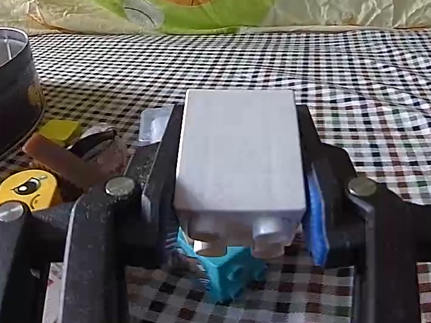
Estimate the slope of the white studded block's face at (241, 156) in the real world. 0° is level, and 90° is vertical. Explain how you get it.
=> Normal (right, down, forward): [-0.07, -0.52, -0.85]
Up: [-0.07, -0.81, -0.58]
Result: 23 degrees
